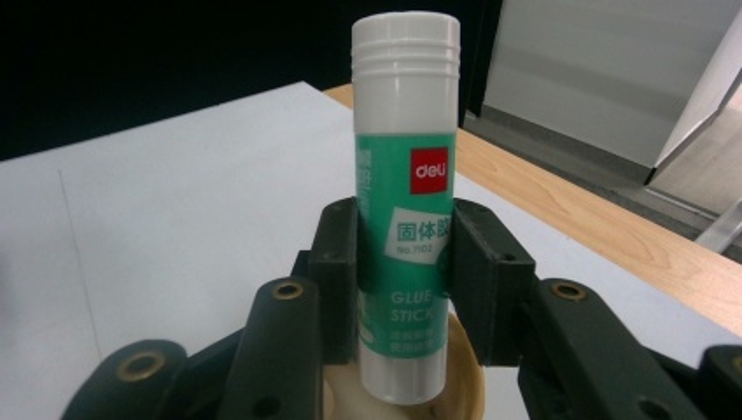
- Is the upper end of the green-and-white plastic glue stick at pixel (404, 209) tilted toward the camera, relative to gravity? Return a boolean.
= false
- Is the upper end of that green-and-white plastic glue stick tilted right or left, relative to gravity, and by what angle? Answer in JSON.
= {"direction": "left", "degrees": 8}
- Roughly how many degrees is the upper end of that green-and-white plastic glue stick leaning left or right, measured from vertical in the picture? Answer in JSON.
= {"direction": "left", "degrees": 1}
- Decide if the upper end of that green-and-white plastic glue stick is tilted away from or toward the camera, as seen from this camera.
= toward
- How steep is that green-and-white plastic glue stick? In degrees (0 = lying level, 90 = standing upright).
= 61°
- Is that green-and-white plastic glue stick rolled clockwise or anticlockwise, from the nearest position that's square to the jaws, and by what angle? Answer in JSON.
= {"direction": "anticlockwise", "degrees": 2}
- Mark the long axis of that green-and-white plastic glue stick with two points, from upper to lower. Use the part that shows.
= (401, 12) and (406, 405)
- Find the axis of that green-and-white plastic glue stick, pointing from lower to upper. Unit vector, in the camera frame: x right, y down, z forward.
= [-0.03, -0.98, -0.21]
